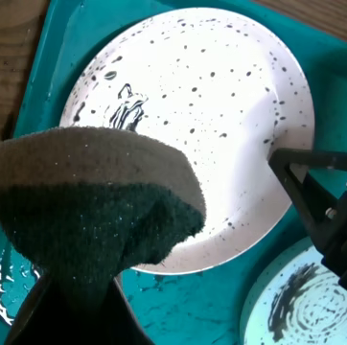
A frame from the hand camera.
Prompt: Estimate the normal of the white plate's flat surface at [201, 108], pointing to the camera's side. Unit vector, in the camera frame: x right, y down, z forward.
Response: [0.39, 0.27, -0.88]

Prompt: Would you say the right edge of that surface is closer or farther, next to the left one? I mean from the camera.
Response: Farther.

